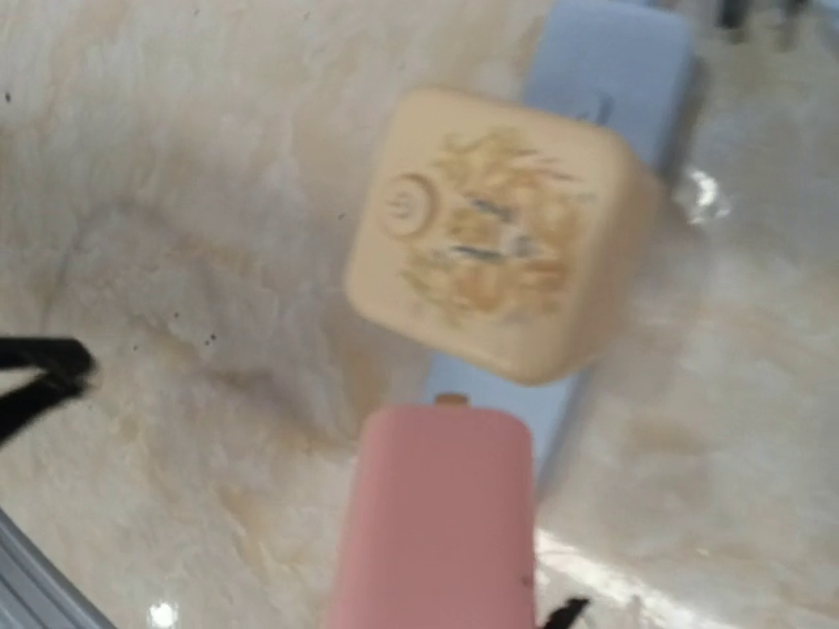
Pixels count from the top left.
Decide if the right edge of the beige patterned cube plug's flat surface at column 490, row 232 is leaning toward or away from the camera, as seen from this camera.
Toward the camera
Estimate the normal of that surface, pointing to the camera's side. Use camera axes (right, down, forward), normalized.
[-0.47, 0.04, -0.88]
